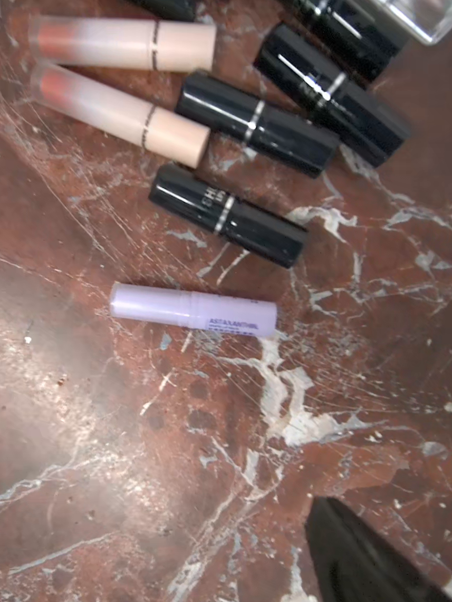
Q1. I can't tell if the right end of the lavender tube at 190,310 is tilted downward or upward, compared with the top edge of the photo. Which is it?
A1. Down.

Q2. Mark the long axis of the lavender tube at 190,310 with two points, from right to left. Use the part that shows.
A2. 276,322 and 109,298

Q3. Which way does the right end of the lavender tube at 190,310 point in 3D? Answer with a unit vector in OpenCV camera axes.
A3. x=0.99, y=0.13, z=0.04

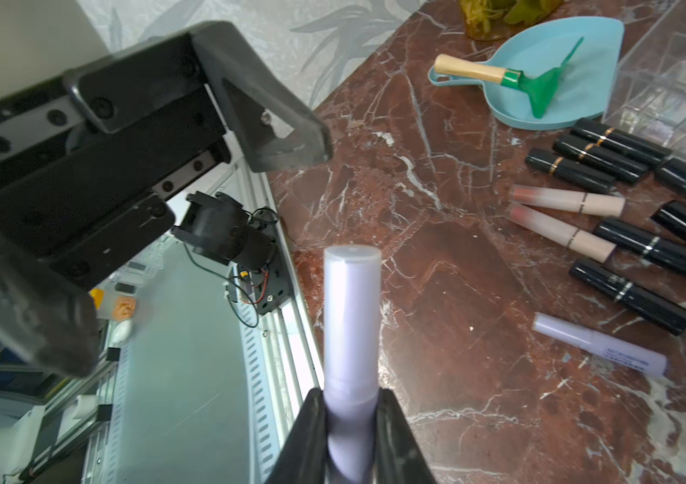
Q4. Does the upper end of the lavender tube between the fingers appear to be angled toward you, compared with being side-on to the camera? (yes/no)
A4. Yes.

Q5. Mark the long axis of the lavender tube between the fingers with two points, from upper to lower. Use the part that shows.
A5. 353,245 and 350,483

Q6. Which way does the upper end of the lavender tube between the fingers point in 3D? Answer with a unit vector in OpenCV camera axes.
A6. x=0.00, y=-0.99, z=-0.13

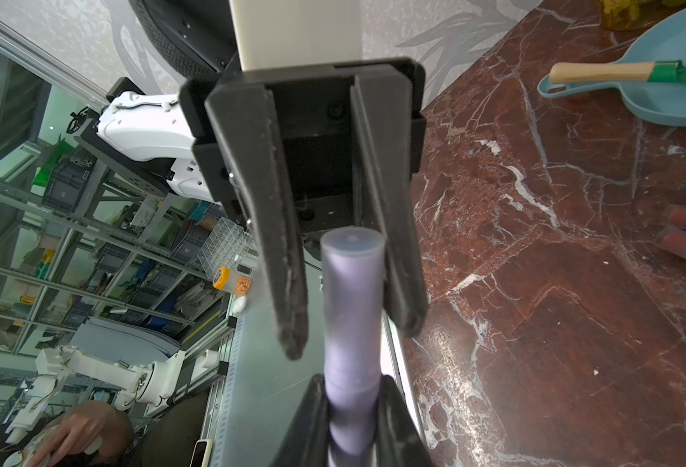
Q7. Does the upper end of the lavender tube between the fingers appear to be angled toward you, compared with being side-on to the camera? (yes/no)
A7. Yes.

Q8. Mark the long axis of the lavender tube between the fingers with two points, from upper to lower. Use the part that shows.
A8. 355,227 and 350,465

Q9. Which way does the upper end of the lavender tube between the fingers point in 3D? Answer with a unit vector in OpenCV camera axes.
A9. x=0.01, y=-0.96, z=-0.29

